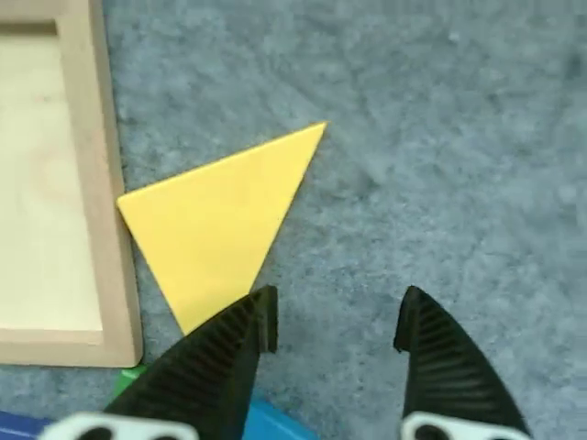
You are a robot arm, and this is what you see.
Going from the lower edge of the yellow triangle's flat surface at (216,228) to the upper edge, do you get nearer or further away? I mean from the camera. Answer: Nearer
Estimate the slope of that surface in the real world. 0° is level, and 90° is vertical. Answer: 3 degrees
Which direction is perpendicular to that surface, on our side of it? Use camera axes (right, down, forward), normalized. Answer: x=0.00, y=0.29, z=-0.96
